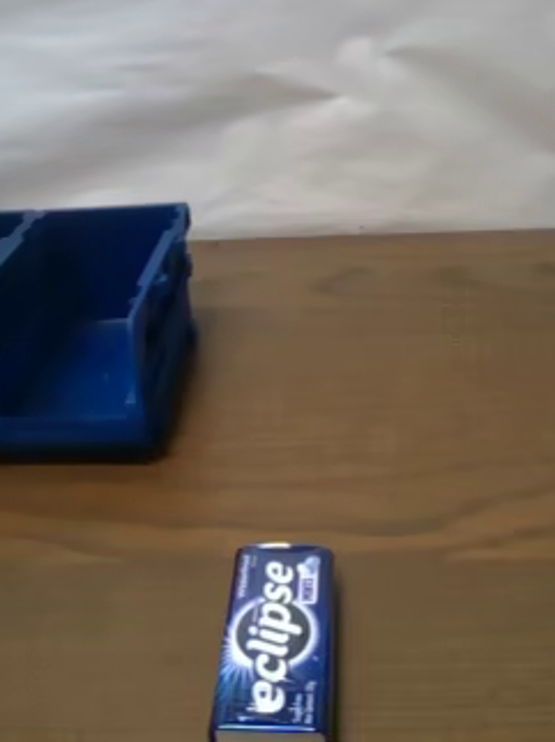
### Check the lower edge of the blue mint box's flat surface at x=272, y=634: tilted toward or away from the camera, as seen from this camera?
Toward the camera.

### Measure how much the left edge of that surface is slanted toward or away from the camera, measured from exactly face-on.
Away from the camera by 5°.

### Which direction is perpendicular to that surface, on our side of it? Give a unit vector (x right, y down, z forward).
(-0.07, -0.83, -0.56)

